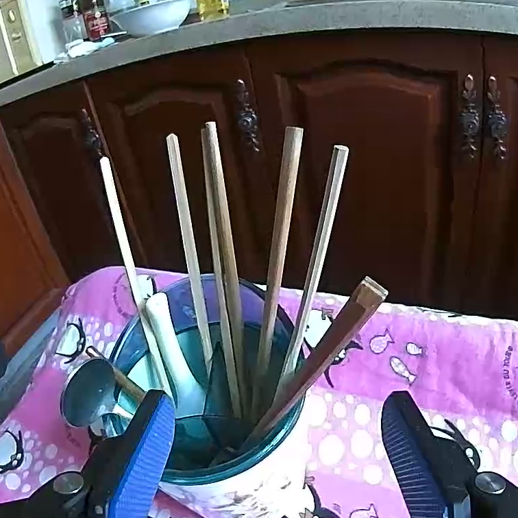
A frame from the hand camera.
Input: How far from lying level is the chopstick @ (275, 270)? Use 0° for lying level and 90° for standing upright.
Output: 65°
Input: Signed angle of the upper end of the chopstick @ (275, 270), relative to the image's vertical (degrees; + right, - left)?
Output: 8
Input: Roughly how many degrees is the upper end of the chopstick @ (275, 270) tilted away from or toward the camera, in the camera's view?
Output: toward by 22°
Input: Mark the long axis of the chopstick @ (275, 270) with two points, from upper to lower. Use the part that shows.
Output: (295, 127) and (255, 415)
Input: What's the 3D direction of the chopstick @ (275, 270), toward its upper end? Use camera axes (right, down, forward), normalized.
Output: x=0.11, y=-0.94, z=-0.31
